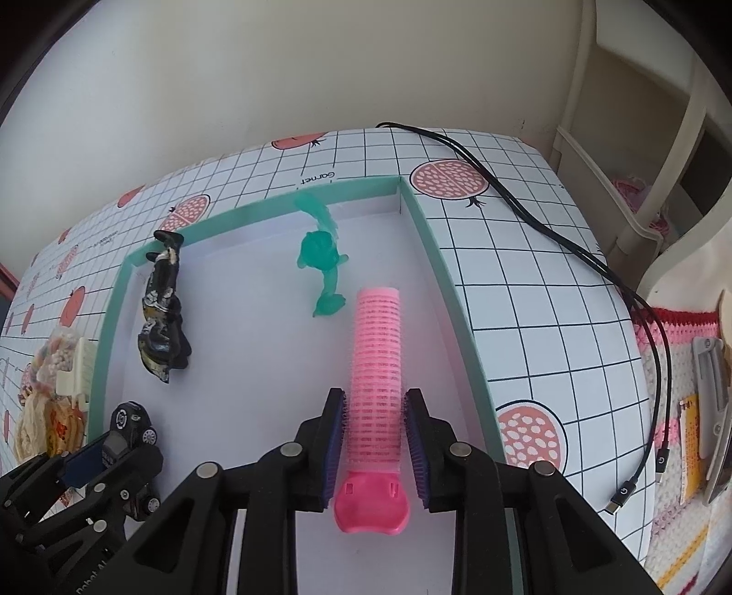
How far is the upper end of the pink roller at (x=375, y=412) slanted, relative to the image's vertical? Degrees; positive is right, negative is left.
3
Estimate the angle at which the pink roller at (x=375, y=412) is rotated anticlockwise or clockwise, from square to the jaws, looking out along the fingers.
4° clockwise
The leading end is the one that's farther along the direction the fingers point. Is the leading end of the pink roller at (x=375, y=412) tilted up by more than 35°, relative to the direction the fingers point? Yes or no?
Yes
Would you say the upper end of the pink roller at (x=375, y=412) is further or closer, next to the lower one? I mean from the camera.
Further
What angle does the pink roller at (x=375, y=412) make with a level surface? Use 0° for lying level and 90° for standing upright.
1°
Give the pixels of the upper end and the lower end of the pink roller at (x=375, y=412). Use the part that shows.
(x=380, y=287) and (x=368, y=534)
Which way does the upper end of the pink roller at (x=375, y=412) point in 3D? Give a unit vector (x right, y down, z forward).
(0.06, -0.84, 0.54)
